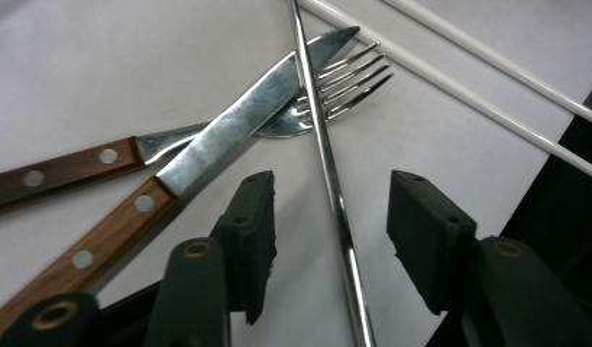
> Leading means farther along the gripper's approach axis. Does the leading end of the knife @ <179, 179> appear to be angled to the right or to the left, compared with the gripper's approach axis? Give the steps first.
Ends: right <302, 65>; left <8, 337>
Axis, left to right (right, down, forward): x=0.67, y=-0.71, z=0.22
Fingers: x=0.03, y=-0.30, z=0.95
Result: Right.
